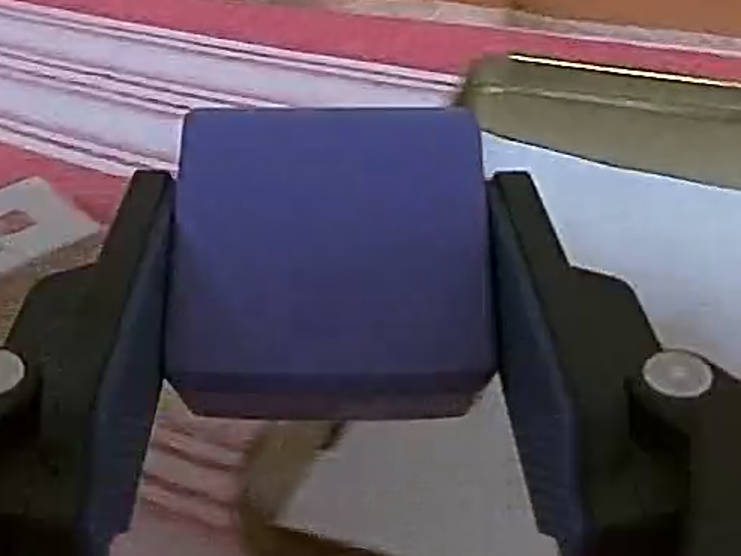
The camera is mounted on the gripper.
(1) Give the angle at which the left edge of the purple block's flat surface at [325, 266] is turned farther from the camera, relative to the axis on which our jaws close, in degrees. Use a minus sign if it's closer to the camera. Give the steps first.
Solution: Normal (right, down, forward): x=0.03, y=-0.26, z=-0.96
Line between the fingertips: x=1.00, y=-0.01, z=0.05
Result: 1
